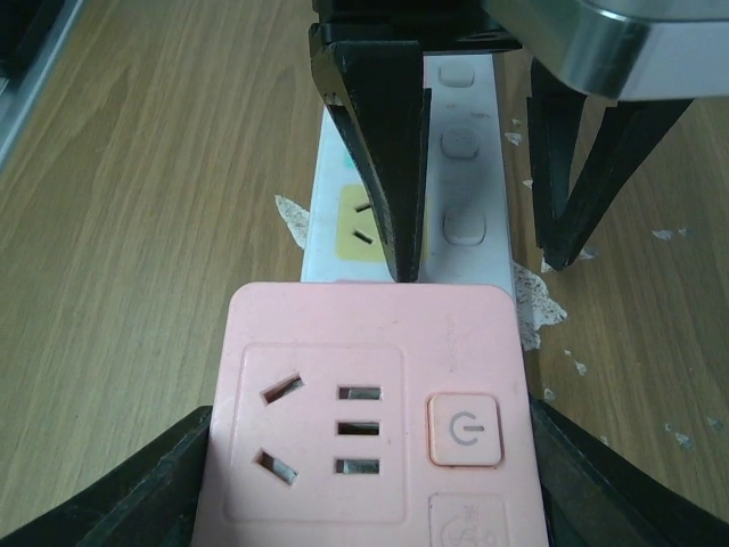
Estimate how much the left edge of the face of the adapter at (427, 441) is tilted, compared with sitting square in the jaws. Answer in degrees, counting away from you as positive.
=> -1
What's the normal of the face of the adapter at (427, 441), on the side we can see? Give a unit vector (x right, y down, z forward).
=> x=0.00, y=-0.44, z=-0.90
